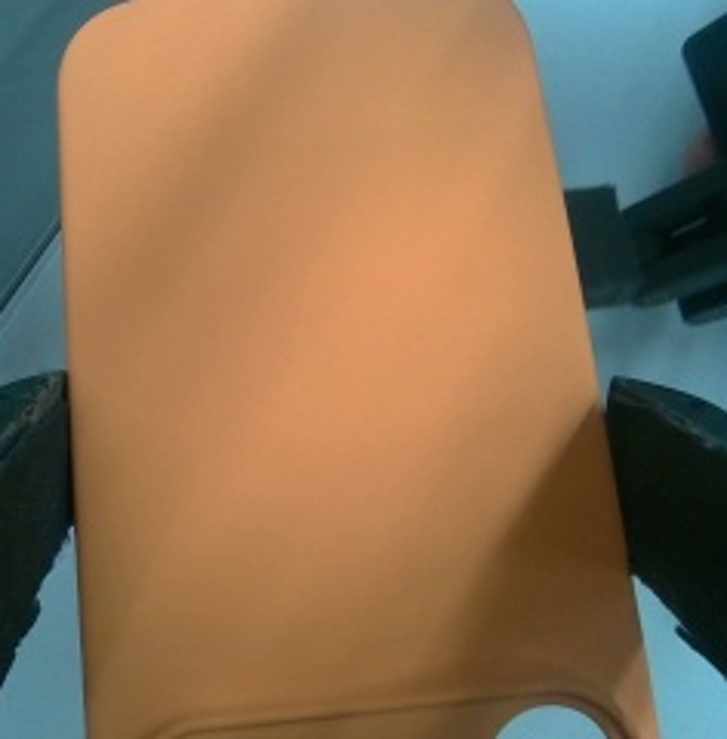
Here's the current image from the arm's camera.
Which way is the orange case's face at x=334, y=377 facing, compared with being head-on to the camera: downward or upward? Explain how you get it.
Normal (right, down, forward): x=0.12, y=-0.18, z=-0.98
Result: up
